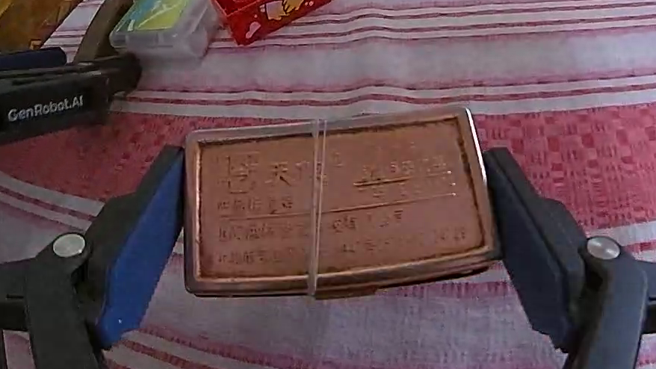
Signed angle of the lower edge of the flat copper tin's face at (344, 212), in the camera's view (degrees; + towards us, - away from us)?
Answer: 18
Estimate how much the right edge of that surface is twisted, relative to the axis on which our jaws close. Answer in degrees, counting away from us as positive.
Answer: -5
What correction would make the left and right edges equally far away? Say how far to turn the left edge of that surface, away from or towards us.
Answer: Turn it 3° towards us
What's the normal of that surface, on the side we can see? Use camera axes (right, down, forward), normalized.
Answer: [-0.09, -0.36, -0.93]
